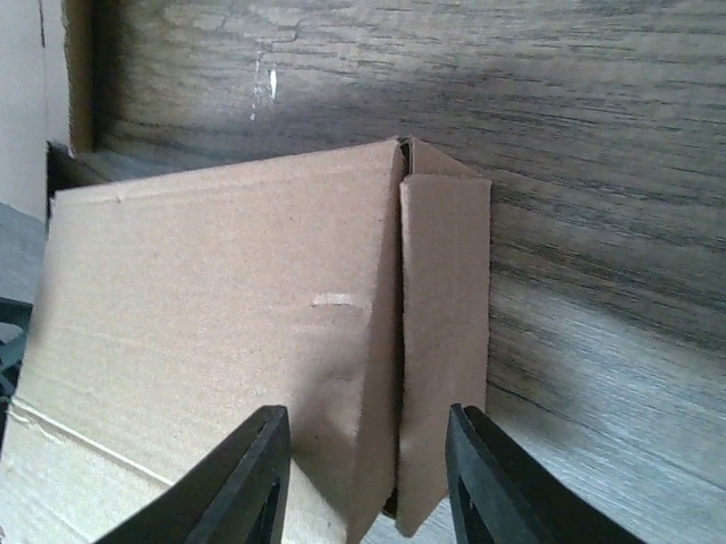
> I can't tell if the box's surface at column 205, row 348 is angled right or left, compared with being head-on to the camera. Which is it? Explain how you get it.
Normal (right, down, forward): [-0.54, -0.15, -0.83]
Result: Left
